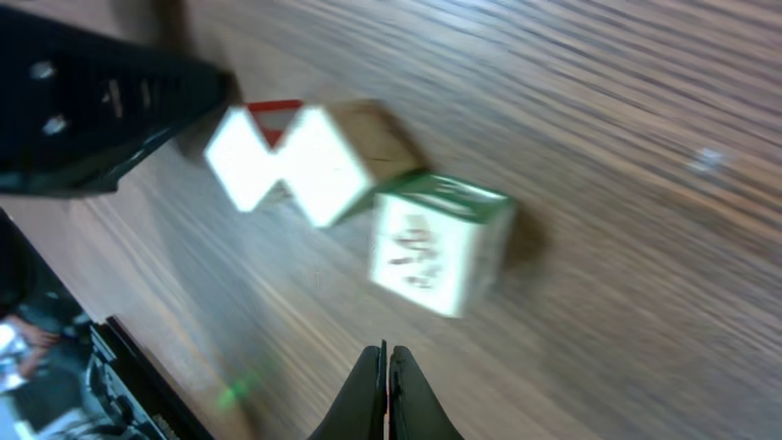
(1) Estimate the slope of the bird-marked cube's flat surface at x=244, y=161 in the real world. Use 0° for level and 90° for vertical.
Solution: 2 degrees
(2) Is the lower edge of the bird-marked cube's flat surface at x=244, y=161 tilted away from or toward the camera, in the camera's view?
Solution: away
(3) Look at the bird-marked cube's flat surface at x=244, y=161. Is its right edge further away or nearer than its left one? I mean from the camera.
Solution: nearer
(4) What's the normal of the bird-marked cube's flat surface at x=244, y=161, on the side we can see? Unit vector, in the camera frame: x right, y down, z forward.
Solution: x=-0.53, y=0.31, z=-0.79
